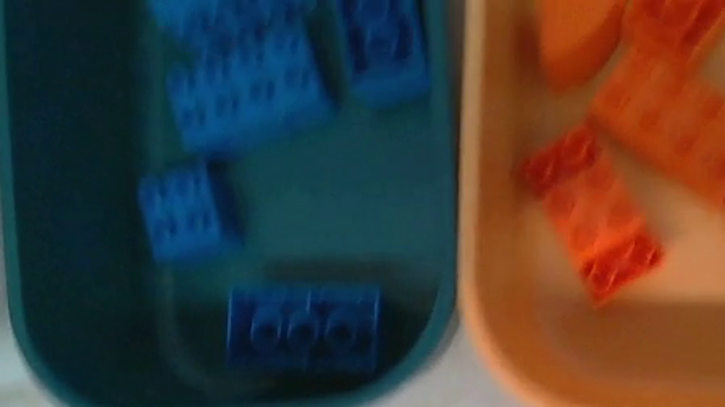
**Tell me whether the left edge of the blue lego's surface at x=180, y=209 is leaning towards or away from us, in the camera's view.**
away

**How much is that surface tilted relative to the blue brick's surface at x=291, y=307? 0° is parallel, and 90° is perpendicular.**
3°

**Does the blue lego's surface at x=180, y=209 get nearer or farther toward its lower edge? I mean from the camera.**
nearer

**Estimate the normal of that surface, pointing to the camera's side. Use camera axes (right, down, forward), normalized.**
x=-0.36, y=-0.33, z=-0.88

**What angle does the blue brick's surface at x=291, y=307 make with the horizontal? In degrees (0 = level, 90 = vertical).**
1°

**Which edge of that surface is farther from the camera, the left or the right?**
left

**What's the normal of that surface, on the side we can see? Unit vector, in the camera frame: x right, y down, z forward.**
x=-0.35, y=-0.27, z=-0.90

